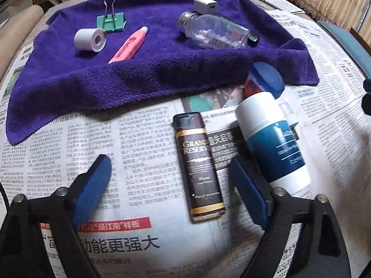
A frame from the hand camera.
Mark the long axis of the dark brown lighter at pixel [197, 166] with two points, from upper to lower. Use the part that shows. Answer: [186, 112] and [207, 219]
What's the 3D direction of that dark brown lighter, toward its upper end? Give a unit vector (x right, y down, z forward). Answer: x=-0.17, y=-0.91, z=0.38
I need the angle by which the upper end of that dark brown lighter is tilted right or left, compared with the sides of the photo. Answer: 11 degrees left.
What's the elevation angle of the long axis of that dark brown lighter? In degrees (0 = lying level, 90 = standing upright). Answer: 0 degrees.
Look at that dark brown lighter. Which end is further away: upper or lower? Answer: Upper.
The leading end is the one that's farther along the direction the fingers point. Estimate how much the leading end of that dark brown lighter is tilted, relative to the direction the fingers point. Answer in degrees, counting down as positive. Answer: -42
